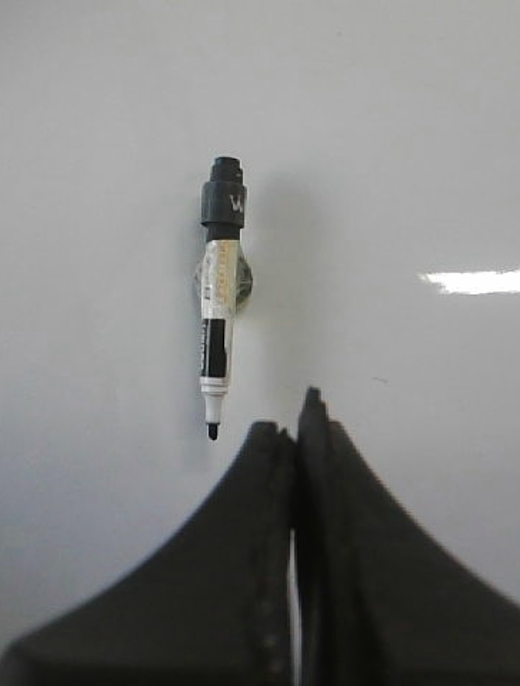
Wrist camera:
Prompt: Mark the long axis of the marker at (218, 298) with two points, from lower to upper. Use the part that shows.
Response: (211, 439) and (225, 157)

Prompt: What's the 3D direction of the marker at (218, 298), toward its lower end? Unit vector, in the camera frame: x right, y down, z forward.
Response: x=-0.04, y=1.00, z=-0.01

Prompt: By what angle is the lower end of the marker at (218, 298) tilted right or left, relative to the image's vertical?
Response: Left by 3°.

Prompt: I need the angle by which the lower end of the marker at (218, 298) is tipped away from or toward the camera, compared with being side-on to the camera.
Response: Toward by 4°.

